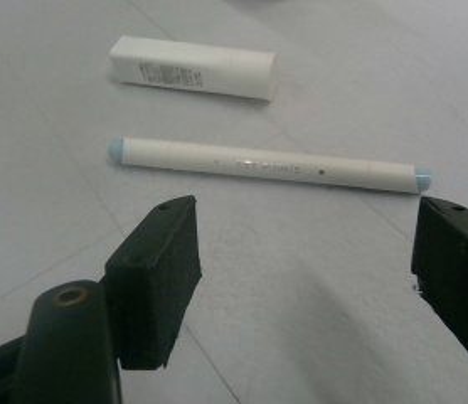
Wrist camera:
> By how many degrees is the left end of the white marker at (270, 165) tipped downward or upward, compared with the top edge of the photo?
Up by 6 deg
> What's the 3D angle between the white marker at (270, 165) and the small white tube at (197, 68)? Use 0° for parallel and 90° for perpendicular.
6 deg
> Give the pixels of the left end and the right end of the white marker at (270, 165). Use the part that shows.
(108, 149) and (430, 180)
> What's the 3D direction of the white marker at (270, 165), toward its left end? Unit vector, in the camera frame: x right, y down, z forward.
(-0.99, -0.10, 0.13)
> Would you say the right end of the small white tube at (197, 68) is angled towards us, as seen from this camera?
Yes
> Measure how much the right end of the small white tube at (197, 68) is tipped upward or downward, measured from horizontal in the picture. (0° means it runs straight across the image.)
Down by 7 deg
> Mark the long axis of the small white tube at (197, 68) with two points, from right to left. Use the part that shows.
(276, 77) and (110, 58)
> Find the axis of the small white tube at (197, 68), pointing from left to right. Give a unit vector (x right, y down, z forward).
(0.96, 0.16, -0.22)
